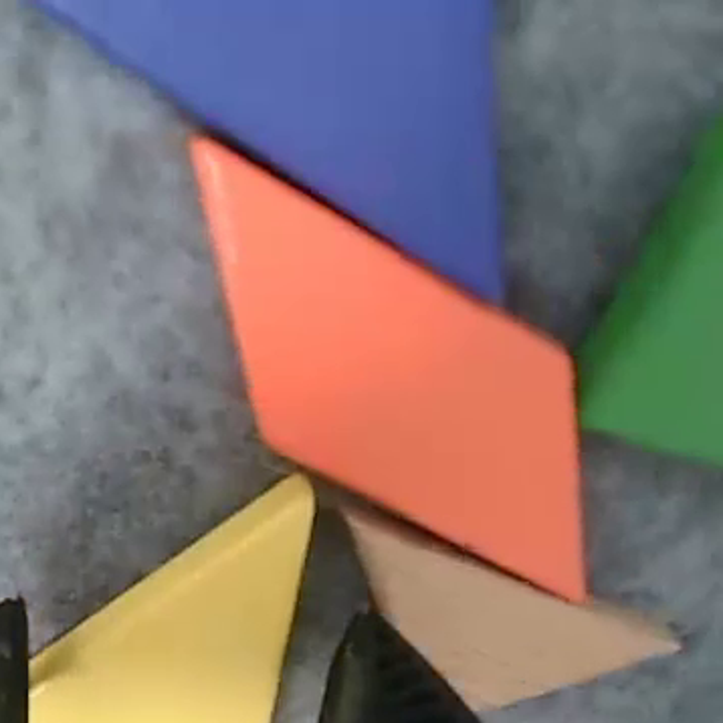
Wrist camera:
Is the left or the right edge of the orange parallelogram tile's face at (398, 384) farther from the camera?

The right edge

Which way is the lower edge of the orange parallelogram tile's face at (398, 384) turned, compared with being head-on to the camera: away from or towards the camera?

Away from the camera

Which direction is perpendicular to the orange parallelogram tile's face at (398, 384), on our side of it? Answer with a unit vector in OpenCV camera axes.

(0.26, 0.29, -0.92)

